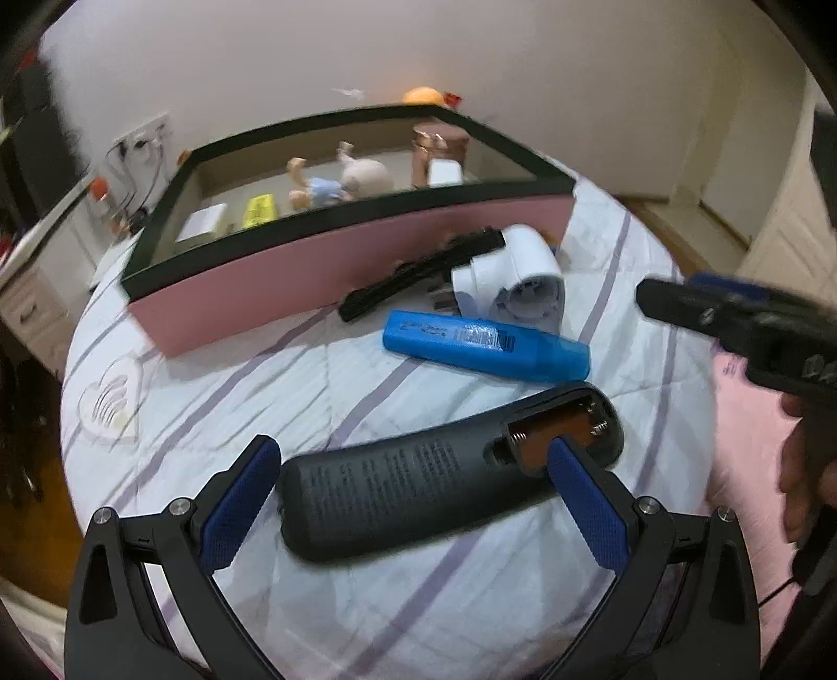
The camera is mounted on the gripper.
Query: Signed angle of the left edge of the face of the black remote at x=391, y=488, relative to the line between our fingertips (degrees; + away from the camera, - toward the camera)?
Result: 2
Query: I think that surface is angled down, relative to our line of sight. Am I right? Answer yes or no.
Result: no
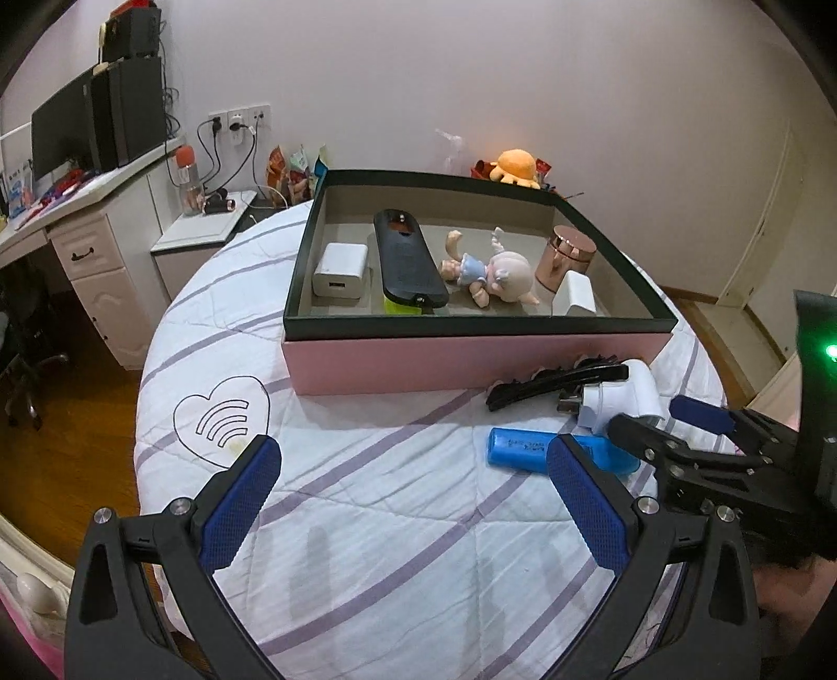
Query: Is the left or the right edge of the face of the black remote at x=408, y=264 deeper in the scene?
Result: the right edge
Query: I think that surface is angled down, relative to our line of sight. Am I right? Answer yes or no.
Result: no
